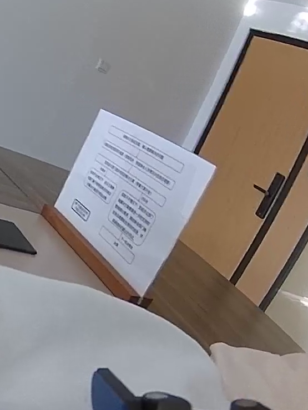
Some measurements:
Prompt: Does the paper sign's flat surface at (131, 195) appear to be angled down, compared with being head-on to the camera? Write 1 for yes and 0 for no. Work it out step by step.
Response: Normal (right, down, forward): (-0.62, -0.28, -0.73)
Result: 0

